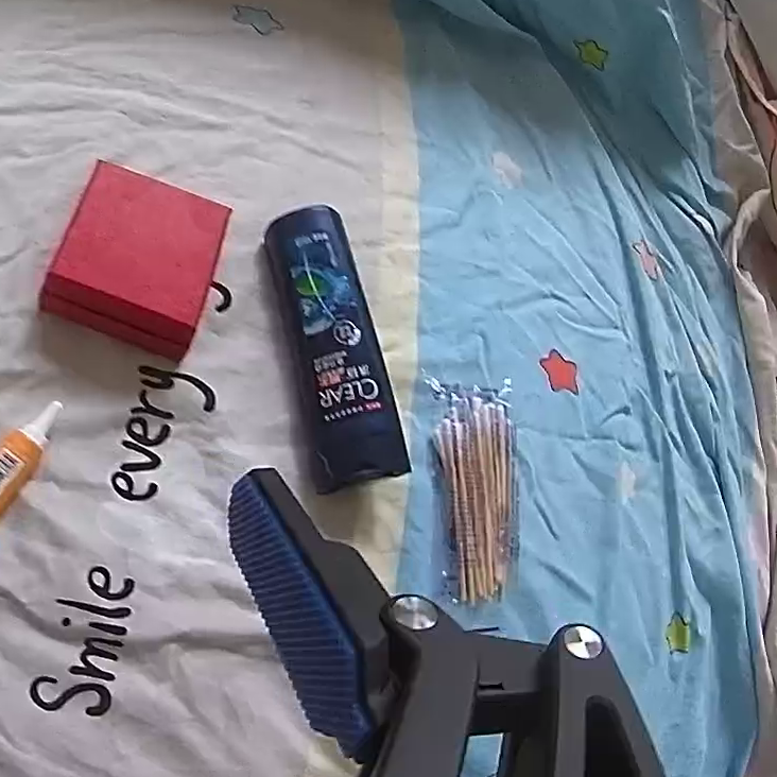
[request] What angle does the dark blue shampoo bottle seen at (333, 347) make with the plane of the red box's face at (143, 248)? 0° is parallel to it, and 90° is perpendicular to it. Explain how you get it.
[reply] Ends: upper (295, 210); lower (362, 485)
Axis, lower to upper (right, down, forward): [-0.25, -0.94, 0.21]
Other normal: [0.50, -0.30, -0.81]
Result: 1°
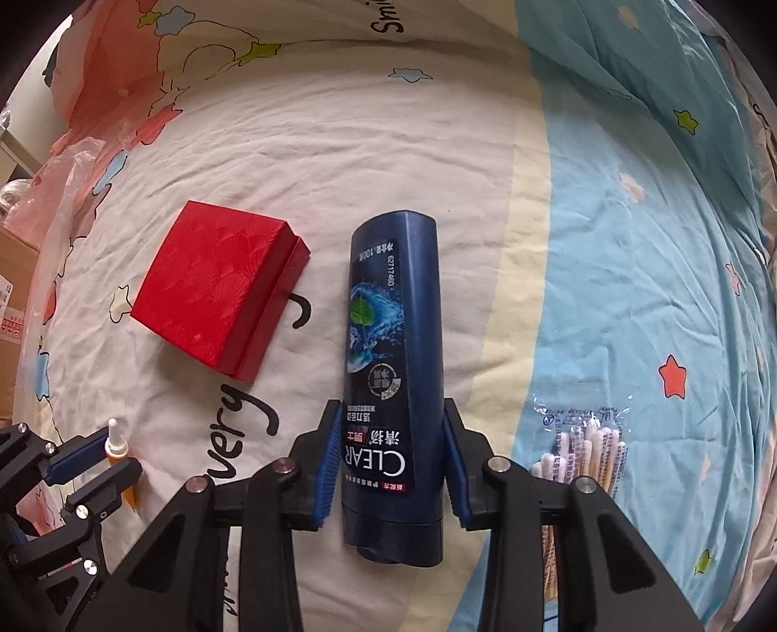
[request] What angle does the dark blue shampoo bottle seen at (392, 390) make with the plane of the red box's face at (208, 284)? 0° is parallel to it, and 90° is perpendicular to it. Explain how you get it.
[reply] Ends: lower (390, 567); upper (393, 210)
Axis, upper to lower (right, down, forward): [-0.01, 0.96, -0.27]
Other normal: [-0.02, -0.26, -0.97]
Result: 1°
